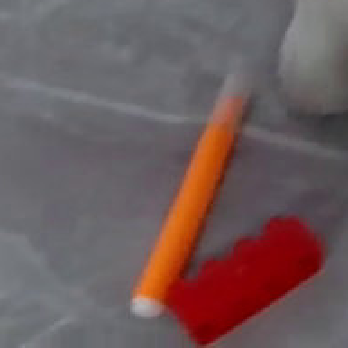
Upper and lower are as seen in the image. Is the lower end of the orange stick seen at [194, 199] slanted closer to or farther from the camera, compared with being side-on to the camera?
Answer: closer
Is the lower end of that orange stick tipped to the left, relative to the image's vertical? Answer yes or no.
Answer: yes
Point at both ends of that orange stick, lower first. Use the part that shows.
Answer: [143, 317] and [242, 76]
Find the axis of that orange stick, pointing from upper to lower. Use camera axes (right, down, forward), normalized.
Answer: (-0.34, 0.85, -0.40)
